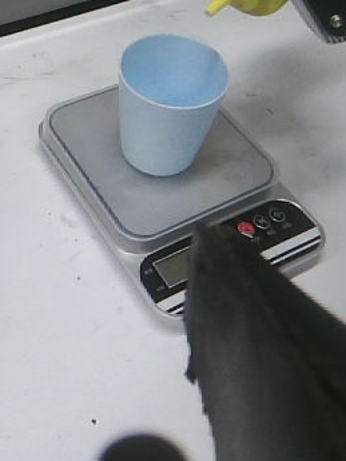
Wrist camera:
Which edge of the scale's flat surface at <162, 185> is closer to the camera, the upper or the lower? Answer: Lower.
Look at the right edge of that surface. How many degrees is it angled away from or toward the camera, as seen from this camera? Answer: 11° away.
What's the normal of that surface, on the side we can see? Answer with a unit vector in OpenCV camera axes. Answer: [0.16, -0.57, -0.81]
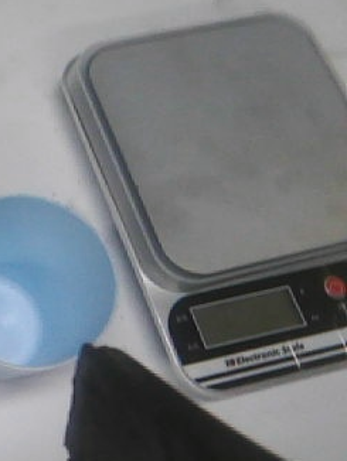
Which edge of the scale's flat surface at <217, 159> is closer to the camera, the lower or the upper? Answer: Lower.
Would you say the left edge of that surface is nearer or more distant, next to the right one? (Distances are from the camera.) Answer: Nearer.
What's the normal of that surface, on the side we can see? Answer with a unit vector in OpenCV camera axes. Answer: [0.37, -0.35, -0.86]
